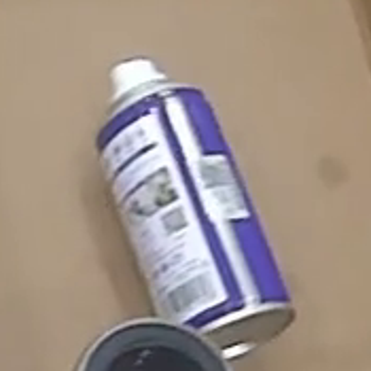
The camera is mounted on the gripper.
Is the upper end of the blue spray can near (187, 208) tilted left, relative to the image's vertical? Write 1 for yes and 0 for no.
1
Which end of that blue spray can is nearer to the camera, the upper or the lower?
Lower
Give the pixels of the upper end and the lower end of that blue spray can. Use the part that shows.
(127, 58) and (244, 354)
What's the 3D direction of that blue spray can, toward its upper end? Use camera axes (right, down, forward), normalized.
x=-0.36, y=-0.84, z=0.41
